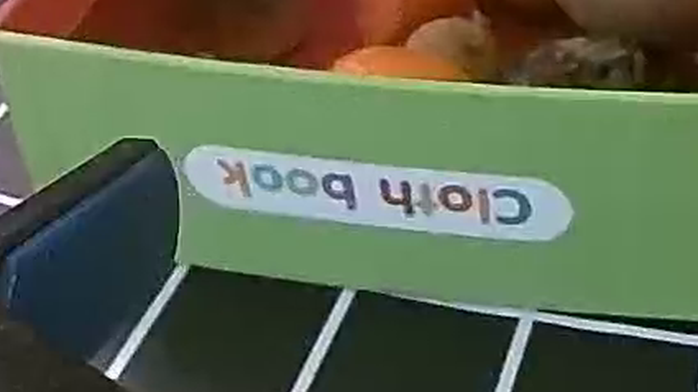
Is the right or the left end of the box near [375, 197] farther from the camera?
the left end
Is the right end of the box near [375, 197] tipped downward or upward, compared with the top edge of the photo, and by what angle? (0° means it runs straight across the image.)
7 degrees downward
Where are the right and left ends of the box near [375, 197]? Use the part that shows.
[573, 216] and [177, 170]
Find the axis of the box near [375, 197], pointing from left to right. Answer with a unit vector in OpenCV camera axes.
x=0.97, y=0.11, z=-0.20
